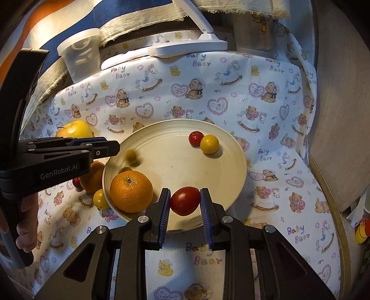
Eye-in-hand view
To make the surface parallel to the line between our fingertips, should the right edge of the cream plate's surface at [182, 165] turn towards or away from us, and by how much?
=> Turn it away from us by 5 degrees
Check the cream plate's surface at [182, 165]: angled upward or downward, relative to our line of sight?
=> Up
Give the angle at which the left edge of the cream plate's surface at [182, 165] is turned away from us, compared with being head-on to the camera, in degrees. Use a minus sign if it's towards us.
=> 8
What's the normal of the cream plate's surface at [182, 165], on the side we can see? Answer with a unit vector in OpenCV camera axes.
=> [-0.09, -0.72, -0.69]
